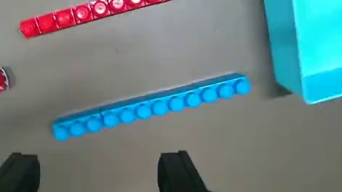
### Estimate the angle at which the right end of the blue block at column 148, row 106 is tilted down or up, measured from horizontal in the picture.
15° up.

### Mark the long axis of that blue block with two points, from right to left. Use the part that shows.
column 248, row 79 and column 53, row 131

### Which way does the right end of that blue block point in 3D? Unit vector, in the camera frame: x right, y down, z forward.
x=0.95, y=-0.26, z=0.17

